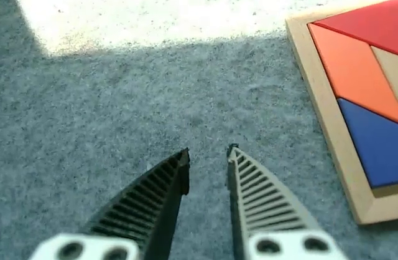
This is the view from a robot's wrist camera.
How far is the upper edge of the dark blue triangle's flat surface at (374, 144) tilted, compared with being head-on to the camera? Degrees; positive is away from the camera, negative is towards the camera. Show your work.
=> Normal (right, down, forward): (-0.23, -0.27, -0.93)
Result: 14
